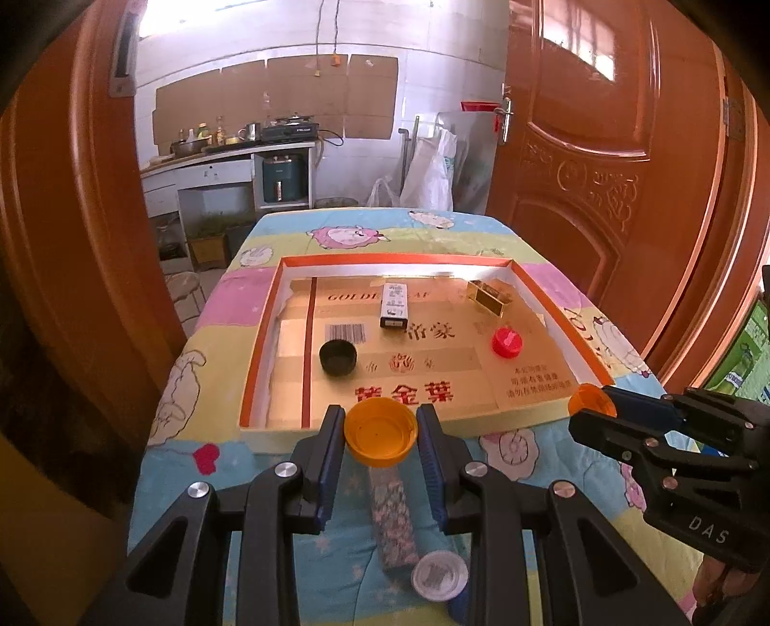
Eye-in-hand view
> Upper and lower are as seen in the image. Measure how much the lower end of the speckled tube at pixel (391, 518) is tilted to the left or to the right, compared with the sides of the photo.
10 degrees to the right.
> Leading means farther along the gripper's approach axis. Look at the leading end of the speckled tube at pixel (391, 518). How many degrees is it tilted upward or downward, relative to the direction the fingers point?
26 degrees upward.
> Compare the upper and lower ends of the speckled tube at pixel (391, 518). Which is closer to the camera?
The lower end.
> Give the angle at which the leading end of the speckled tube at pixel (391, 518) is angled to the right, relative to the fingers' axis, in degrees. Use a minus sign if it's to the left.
-9
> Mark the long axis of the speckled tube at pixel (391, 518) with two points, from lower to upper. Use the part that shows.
(400, 570) and (382, 465)
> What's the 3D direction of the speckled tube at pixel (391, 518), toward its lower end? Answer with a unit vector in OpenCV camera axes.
(0.15, 0.59, -0.80)
